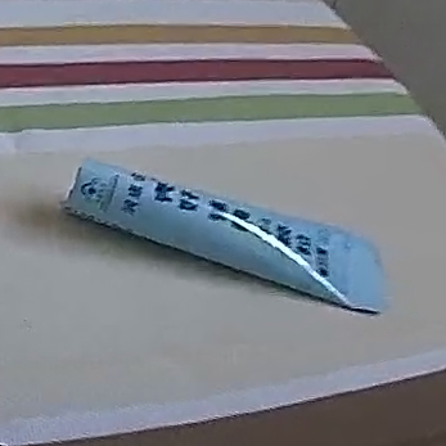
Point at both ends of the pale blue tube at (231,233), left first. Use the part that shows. (70,183) and (390,284)
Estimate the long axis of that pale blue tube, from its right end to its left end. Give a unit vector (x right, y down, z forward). [-0.89, -0.27, -0.35]
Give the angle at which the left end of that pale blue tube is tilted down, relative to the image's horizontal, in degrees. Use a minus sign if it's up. -17
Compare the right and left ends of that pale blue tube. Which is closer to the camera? left
